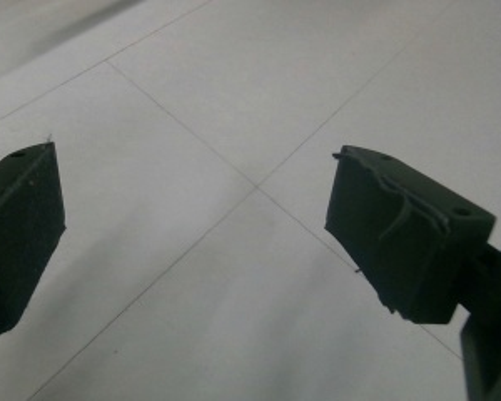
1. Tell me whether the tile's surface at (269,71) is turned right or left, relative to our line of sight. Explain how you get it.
Normal (right, down, forward): x=0.26, y=-0.47, z=-0.84
Result: right
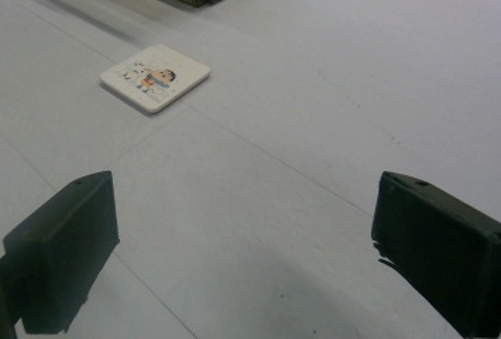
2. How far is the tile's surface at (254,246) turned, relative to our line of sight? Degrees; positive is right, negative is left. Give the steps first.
Normal (right, down, forward): x=0.09, y=-0.59, z=-0.80
Result: 6
